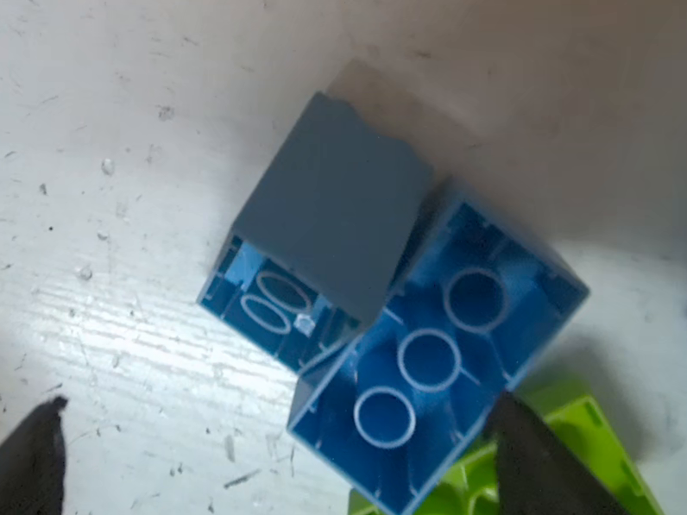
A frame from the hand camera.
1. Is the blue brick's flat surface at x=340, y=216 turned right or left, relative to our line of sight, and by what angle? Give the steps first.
Normal (right, down, forward): [0.36, -0.33, -0.87]
Result: 23 deg right
